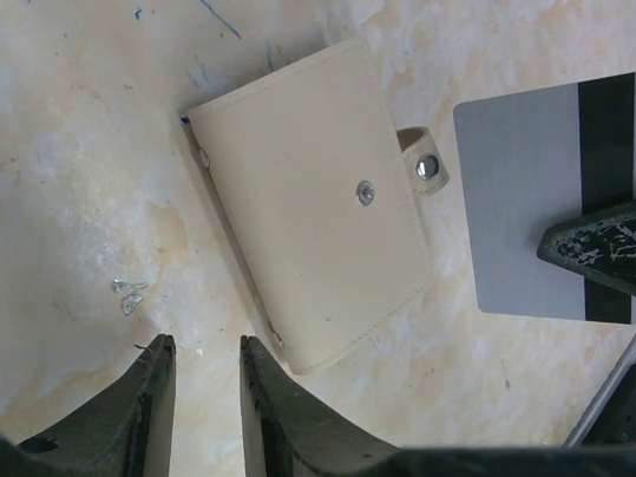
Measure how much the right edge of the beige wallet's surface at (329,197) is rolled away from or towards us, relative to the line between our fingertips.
28° away
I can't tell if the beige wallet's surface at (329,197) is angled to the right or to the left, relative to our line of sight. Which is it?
right
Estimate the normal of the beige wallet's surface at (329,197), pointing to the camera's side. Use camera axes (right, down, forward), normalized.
x=0.64, y=0.05, z=-0.76
